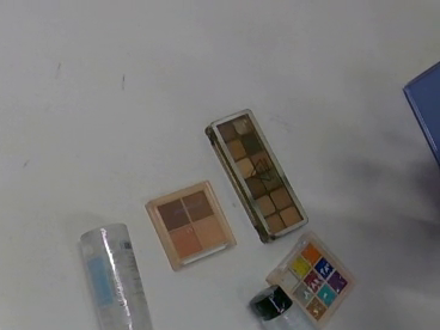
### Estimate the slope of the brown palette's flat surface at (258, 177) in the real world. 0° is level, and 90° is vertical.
2 degrees.

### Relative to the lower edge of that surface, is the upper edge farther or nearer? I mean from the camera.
Farther.

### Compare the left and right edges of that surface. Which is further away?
The right edge.

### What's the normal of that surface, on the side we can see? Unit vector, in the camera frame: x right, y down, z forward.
x=0.47, y=-0.38, z=-0.80

